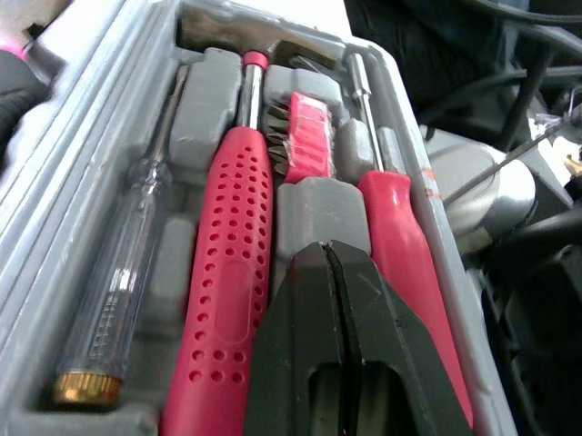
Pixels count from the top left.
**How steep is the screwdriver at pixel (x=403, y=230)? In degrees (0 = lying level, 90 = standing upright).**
6 degrees.

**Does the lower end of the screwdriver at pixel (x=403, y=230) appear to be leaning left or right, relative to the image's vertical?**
Right.

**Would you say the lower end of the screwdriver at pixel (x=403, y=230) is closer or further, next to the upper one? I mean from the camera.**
Closer.

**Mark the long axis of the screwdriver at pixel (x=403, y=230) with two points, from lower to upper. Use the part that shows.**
(x=463, y=426) and (x=349, y=55)

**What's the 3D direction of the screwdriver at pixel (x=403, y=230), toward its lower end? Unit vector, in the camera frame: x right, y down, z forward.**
(0.02, 0.74, -0.67)

